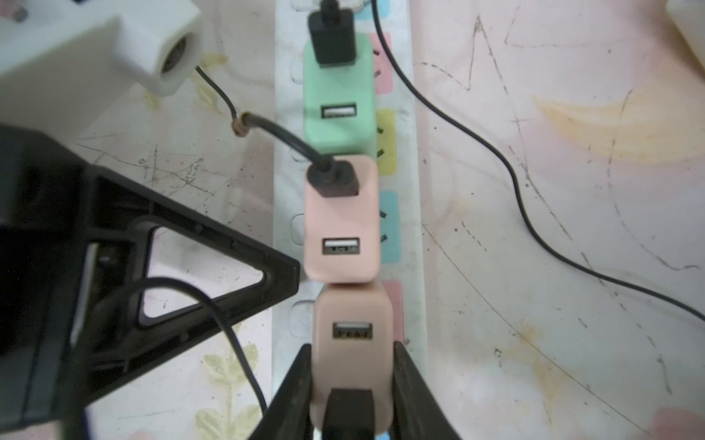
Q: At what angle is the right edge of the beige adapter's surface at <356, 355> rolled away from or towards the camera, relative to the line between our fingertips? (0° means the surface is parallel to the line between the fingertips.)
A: 4° towards the camera
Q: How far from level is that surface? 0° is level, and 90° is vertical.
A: 1°
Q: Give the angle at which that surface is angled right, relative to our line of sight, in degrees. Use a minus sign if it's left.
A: -2
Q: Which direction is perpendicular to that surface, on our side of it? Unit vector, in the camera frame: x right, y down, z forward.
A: x=-0.05, y=-0.12, z=-0.99
